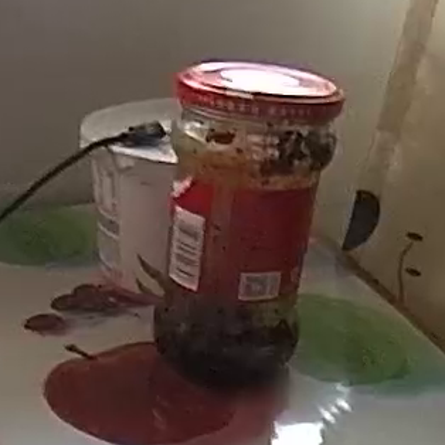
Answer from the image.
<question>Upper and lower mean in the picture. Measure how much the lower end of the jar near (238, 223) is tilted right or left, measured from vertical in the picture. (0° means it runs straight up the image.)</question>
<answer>left by 8°</answer>
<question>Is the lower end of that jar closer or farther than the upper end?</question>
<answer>farther</answer>
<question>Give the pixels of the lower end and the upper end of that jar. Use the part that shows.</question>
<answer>(218, 386) and (262, 63)</answer>
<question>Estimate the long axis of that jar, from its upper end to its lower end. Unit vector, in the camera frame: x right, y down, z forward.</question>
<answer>[-0.10, 0.93, 0.35]</answer>
